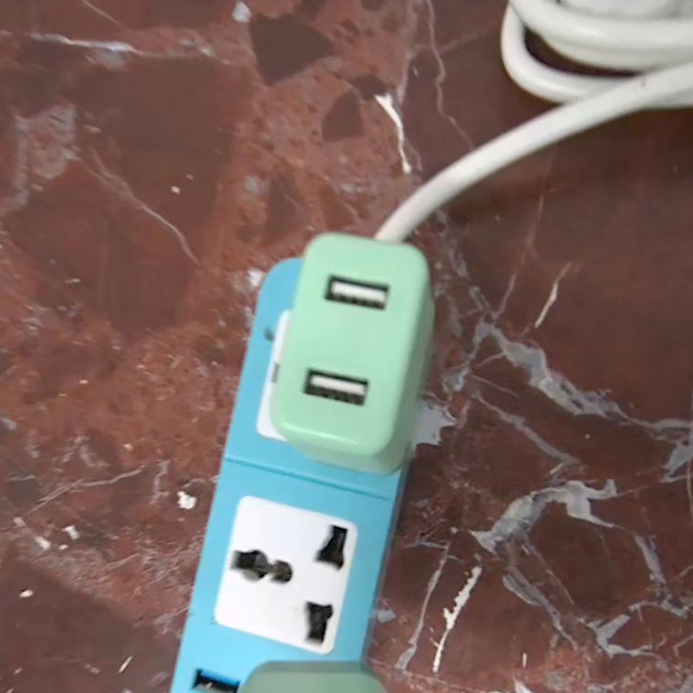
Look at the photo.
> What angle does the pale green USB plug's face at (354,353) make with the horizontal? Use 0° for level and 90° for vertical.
1°.
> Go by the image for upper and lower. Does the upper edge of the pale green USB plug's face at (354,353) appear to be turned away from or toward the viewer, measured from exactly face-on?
Away.
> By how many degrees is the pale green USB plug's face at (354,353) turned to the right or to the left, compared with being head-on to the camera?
Left by 7°.
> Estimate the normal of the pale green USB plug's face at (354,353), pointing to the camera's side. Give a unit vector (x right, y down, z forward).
(-0.13, -0.25, -0.96)
